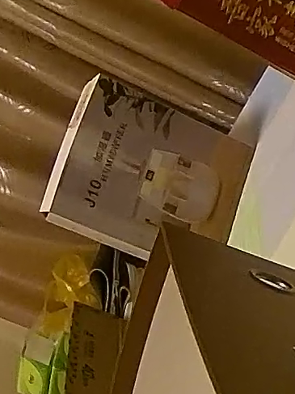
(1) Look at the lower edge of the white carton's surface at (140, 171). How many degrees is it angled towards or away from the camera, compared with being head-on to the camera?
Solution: 7° towards the camera
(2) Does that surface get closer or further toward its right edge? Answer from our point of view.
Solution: further
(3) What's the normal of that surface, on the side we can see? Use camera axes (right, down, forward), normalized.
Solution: [0.19, -0.08, -0.98]
